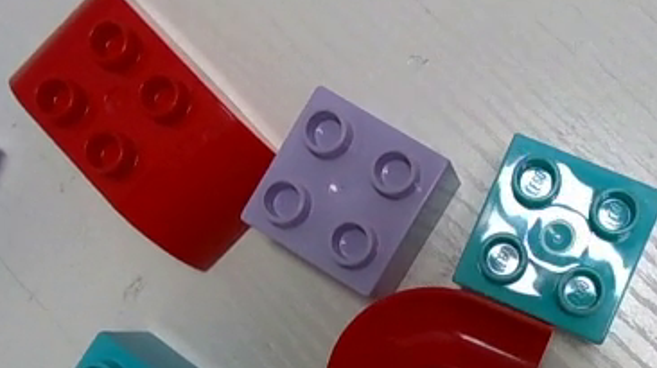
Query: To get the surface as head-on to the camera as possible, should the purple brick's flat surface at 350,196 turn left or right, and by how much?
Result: Turn it 17° right
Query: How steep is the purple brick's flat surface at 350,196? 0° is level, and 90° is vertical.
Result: 2°
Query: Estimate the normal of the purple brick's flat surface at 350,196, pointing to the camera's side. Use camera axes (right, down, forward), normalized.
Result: (-0.31, -0.20, -0.93)
